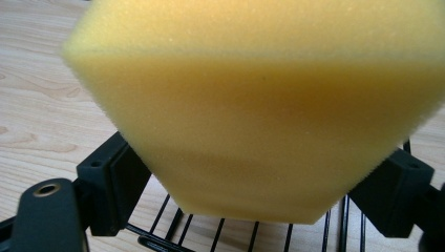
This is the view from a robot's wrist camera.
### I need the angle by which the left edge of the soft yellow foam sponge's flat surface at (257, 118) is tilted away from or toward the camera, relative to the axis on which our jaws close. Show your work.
Normal (right, down, forward): (-0.11, 0.80, -0.59)
Line between the fingertips: (1.00, 0.01, 0.01)
Result: 7° away from the camera

